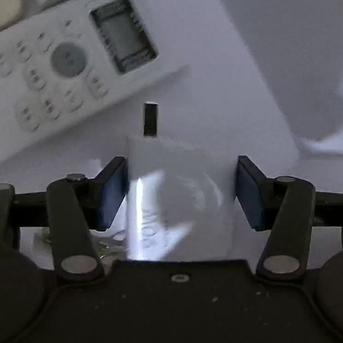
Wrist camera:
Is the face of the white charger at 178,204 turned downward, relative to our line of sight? Yep.
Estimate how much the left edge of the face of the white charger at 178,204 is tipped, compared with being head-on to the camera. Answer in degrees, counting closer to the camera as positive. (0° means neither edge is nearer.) 7
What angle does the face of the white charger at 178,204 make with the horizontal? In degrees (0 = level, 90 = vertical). 13°.
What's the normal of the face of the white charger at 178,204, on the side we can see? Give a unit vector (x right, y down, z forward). (0.10, 0.10, -0.99)
